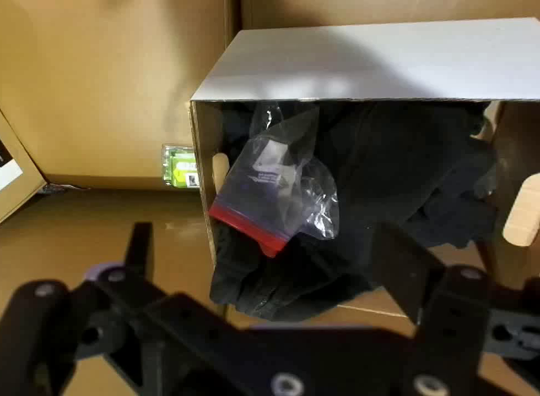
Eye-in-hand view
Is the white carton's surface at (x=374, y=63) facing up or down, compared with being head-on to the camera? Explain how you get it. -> Normal (right, down, forward): x=-0.02, y=-0.80, z=-0.60
Result: up
